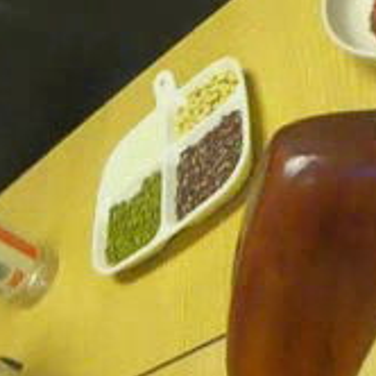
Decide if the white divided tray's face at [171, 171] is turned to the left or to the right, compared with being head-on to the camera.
left
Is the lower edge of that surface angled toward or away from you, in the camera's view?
toward
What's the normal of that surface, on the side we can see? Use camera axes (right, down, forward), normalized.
(-0.75, -0.47, -0.47)
